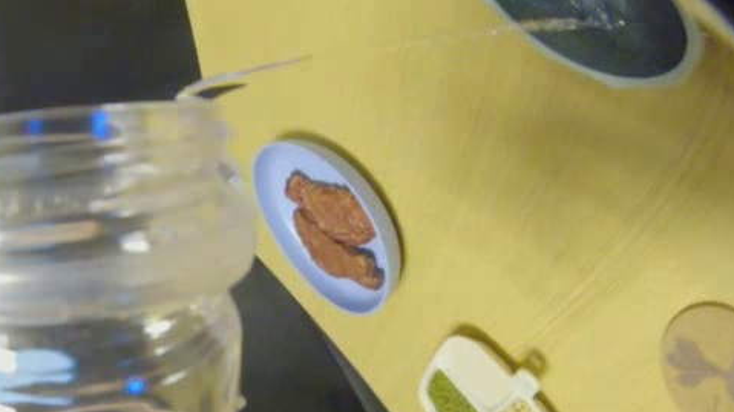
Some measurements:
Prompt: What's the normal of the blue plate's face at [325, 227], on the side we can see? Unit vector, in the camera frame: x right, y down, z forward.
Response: x=-0.72, y=0.34, z=-0.60

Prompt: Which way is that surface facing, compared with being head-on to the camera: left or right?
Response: left

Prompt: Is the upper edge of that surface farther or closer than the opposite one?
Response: closer

